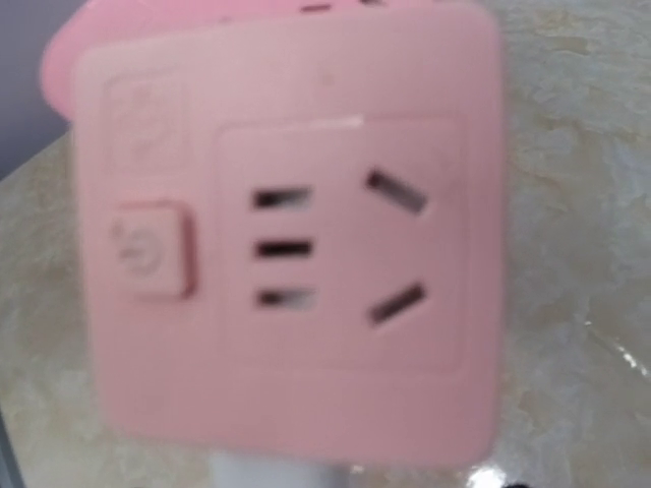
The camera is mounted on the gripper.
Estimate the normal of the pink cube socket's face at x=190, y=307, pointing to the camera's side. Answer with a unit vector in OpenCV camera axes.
x=-0.18, y=0.06, z=-0.98
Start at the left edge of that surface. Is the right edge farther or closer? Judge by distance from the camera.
Closer
